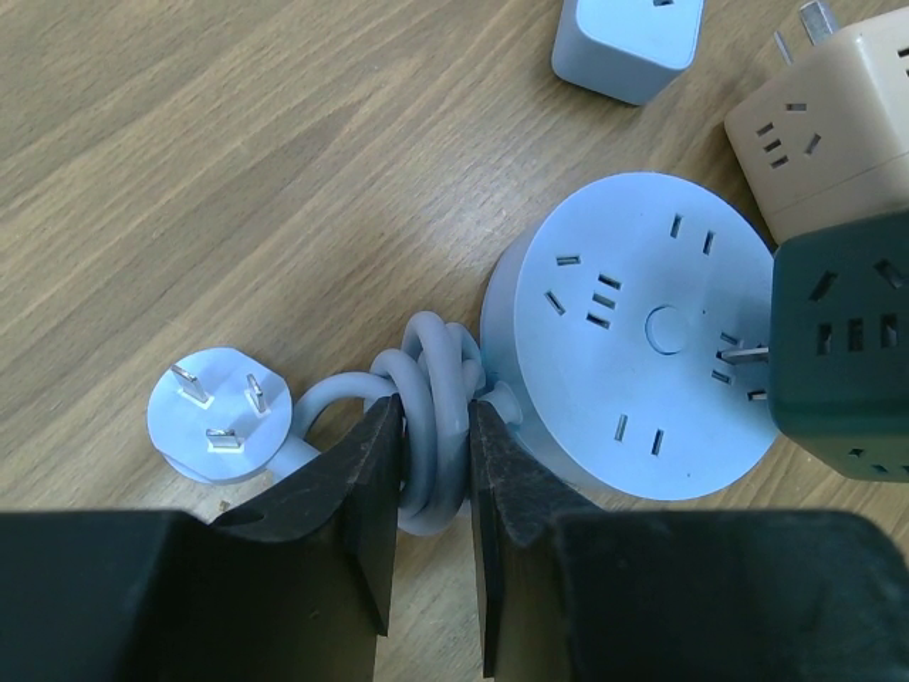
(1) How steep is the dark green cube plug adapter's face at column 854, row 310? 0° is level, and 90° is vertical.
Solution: 67 deg
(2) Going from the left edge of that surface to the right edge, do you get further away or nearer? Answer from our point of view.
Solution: Nearer
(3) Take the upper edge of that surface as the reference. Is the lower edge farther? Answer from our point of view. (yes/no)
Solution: No
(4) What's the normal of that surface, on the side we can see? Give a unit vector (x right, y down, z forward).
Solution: (-0.80, -0.32, -0.51)
